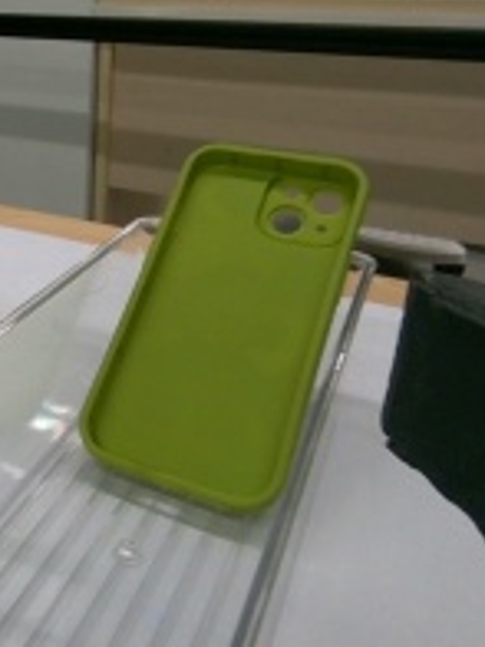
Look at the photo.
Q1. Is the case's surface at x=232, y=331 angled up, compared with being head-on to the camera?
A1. yes

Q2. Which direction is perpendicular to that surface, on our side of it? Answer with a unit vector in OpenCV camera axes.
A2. x=0.00, y=-0.44, z=-0.90

